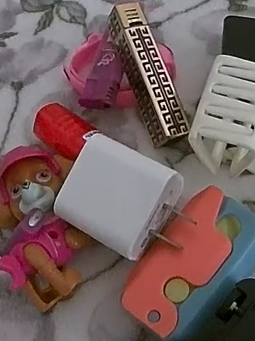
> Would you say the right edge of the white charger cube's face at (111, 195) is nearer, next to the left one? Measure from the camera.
Yes.
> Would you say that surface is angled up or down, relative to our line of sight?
Up.
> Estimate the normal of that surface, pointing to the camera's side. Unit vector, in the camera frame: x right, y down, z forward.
(-0.30, -0.21, -0.93)
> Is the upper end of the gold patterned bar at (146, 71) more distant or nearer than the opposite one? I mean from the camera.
More distant.
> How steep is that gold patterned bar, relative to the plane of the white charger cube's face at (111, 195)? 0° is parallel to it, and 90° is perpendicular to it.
12°.
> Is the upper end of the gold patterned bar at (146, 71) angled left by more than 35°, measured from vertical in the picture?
No.
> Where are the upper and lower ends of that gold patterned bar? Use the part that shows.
(117, 3) and (173, 141)
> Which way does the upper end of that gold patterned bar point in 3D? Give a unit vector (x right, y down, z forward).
(-0.34, -0.94, 0.09)
